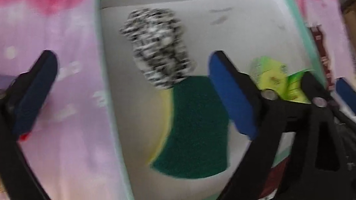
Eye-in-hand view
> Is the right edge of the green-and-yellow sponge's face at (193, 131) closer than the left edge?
nope
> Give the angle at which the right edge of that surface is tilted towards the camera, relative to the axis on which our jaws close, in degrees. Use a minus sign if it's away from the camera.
-6
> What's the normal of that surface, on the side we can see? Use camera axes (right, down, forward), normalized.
(0.33, -0.06, -0.94)
